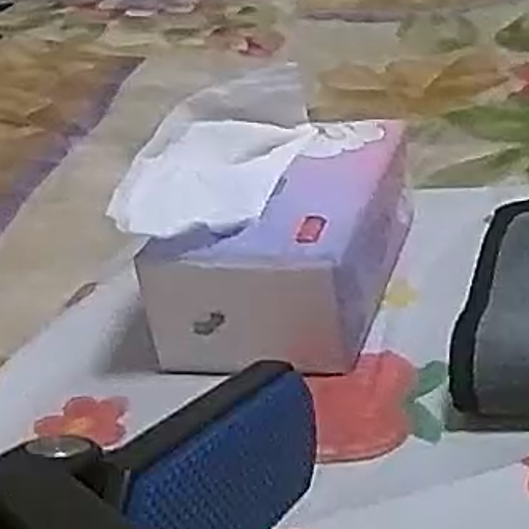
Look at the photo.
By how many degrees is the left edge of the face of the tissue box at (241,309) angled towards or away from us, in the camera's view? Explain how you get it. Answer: Normal (right, down, forward): x=-0.29, y=0.44, z=-0.85
Result: Away by 20°.
